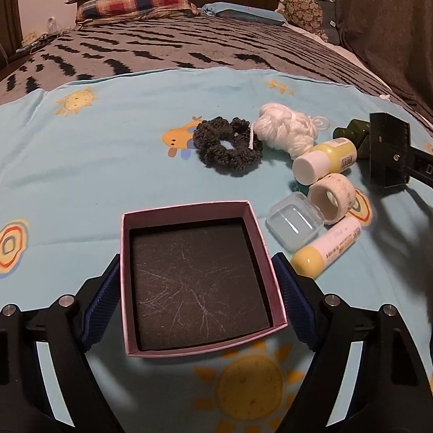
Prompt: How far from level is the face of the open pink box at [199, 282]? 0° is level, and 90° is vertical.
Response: 4°.

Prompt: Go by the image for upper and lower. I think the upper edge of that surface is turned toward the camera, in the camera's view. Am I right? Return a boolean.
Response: False

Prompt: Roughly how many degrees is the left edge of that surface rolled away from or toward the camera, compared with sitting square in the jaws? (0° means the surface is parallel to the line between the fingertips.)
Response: 1° away from the camera.

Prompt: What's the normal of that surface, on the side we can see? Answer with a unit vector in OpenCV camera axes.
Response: [0.05, -0.56, -0.83]

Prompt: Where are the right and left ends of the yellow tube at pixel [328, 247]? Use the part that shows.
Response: [358, 219] and [297, 273]

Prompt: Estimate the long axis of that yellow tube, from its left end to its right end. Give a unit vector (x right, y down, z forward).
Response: [0.85, -0.42, 0.31]

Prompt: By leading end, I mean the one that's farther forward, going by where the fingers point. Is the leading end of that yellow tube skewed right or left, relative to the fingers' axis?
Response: Right.

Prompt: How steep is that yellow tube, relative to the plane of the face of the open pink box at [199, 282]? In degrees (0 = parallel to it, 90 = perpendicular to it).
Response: 1°.

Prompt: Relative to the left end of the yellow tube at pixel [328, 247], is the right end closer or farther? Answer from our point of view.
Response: Farther.

